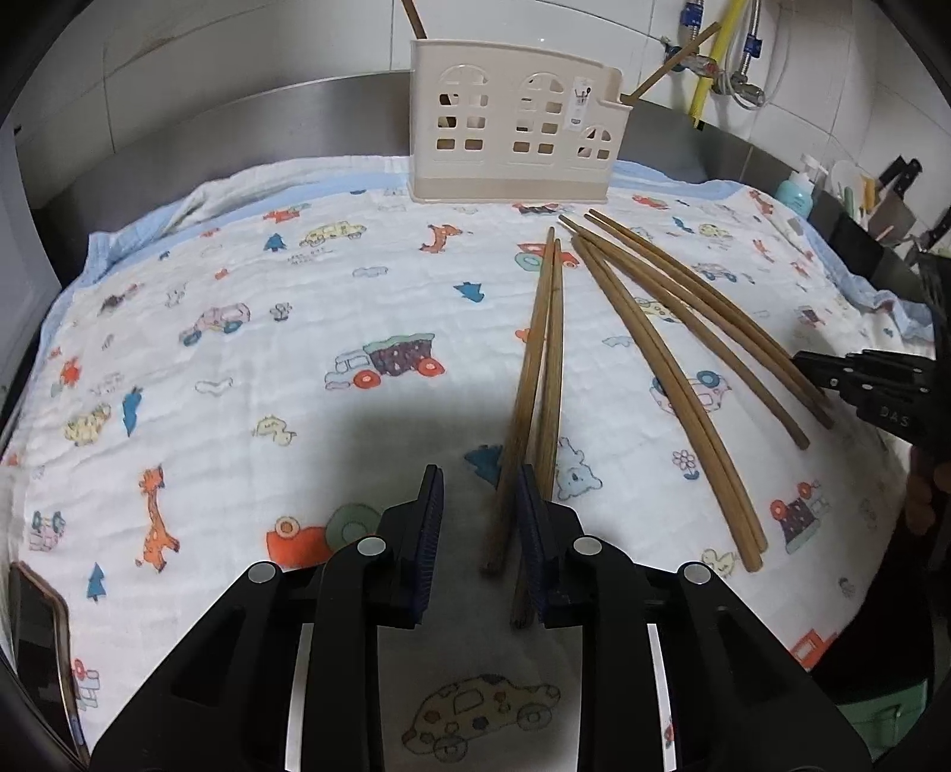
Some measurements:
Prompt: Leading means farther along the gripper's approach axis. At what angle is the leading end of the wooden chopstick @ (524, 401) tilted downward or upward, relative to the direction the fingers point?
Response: Up by 35 degrees.

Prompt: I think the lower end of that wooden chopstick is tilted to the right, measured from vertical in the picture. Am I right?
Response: No.

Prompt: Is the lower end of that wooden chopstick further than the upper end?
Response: No.

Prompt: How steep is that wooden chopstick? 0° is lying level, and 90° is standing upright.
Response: 0 degrees.

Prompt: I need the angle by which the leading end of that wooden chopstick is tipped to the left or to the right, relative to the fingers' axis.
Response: Right by 16 degrees.

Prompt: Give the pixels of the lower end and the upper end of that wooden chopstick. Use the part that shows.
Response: (488, 573) and (552, 227)

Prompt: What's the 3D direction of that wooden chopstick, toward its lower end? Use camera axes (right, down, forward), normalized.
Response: (-0.23, 0.76, -0.61)

